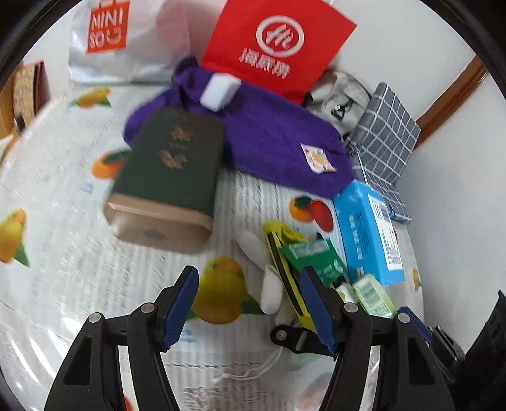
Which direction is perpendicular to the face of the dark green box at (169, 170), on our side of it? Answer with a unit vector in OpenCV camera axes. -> x=0.42, y=-0.49, z=-0.76
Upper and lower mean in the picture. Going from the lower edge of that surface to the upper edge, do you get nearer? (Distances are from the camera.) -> No
